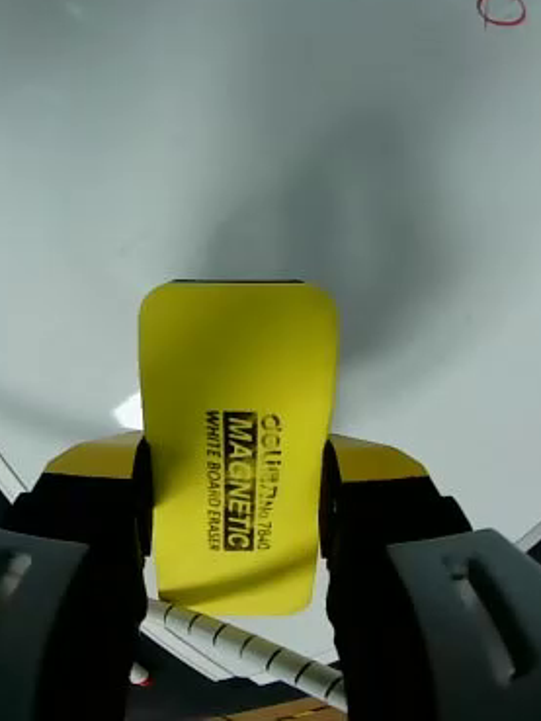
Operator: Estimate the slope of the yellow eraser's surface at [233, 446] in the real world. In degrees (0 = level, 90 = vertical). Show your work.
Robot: Normal (right, down, forward): (0.06, 0.23, -0.97)
Up: (0.03, 0.26, -0.97)
Result: 2 deg
